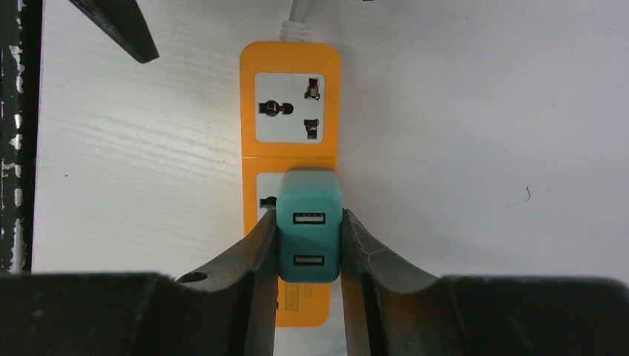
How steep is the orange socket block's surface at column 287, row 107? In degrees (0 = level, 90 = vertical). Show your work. Normal (right, down, forward): x=0.06, y=0.25, z=-0.97
Up: x=0.07, y=0.24, z=-0.97
Result: 1°
